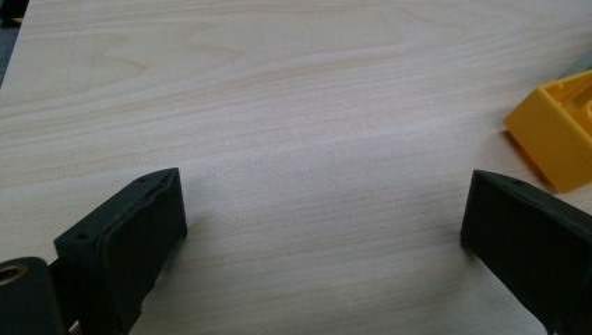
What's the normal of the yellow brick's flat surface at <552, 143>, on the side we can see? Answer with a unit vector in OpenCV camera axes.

(-0.94, 0.26, -0.22)

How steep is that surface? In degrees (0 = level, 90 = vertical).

85°

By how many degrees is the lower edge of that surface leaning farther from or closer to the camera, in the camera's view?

16° farther from the camera

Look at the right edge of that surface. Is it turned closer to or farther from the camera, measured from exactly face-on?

closer to the camera

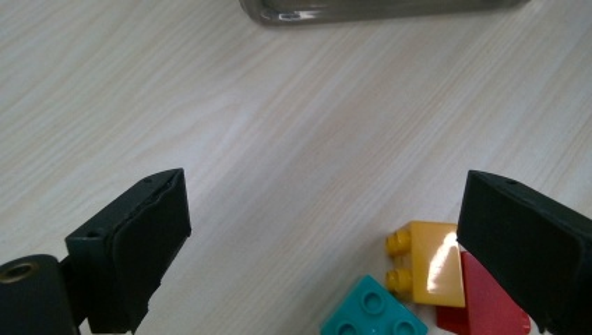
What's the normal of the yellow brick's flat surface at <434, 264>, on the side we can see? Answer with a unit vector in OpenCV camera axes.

(-0.05, -0.33, -0.94)

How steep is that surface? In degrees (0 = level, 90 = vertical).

2°

